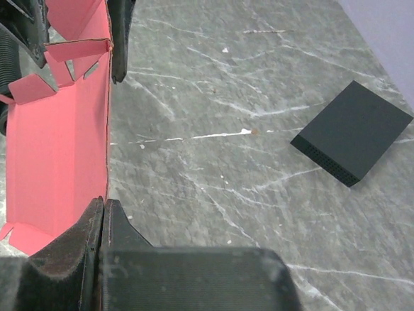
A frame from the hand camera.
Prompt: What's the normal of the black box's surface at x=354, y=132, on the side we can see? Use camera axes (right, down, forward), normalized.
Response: x=0.24, y=-0.50, z=-0.83

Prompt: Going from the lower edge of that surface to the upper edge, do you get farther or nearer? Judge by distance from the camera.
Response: Farther

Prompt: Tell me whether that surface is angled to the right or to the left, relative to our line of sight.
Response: Right

